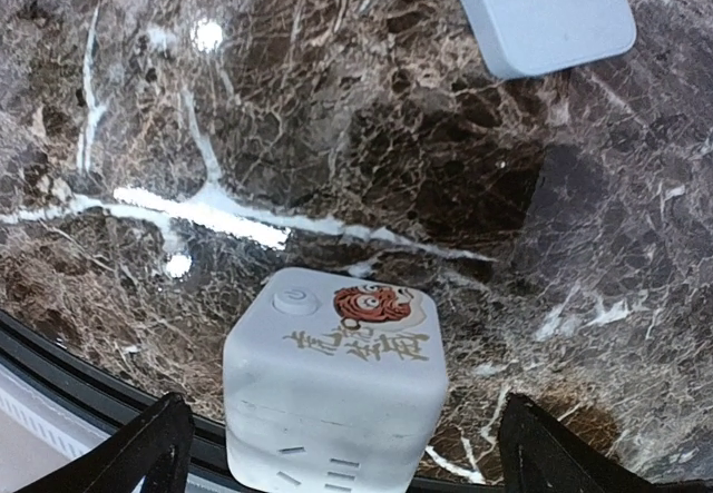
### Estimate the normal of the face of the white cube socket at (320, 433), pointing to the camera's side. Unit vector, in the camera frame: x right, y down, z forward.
[-0.10, 0.27, -0.96]

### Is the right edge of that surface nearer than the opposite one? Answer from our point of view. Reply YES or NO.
YES

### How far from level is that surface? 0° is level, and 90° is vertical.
3°

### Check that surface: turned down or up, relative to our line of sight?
down

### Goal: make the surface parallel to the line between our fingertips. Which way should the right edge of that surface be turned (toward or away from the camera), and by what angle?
turn it away from the camera by 7°

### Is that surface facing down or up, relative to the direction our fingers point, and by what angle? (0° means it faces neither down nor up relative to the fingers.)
up by 13°

